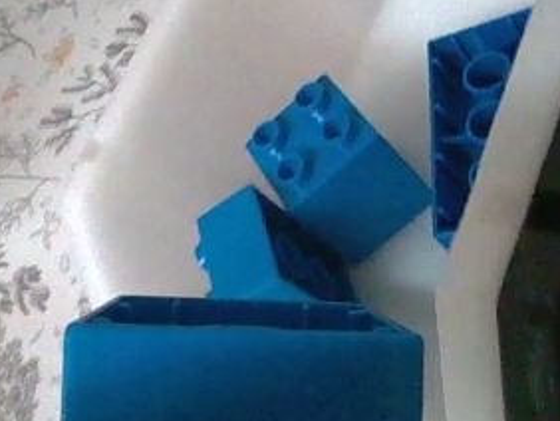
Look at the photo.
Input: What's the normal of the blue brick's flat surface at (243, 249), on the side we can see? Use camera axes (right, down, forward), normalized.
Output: (-0.55, -0.32, -0.77)
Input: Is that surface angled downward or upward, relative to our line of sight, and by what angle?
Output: Upward by 21°.
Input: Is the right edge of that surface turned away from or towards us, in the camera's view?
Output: Towards us.
